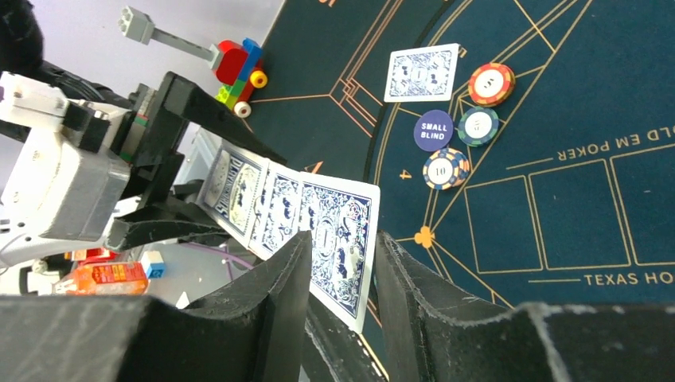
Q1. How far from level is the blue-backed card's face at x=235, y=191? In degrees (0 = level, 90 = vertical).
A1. 2°

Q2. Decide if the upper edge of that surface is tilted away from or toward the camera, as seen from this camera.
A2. away

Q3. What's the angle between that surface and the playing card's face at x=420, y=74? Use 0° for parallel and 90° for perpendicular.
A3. 4°

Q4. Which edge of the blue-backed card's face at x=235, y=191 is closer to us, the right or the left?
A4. right

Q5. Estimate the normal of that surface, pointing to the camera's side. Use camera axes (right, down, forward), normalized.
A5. x=-0.67, y=-0.12, z=-0.73

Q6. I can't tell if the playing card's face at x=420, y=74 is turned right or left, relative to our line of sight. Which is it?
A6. left

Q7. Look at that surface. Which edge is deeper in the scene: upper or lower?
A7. upper

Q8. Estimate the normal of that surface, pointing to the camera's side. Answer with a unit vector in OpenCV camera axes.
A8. x=-0.65, y=-0.07, z=-0.76

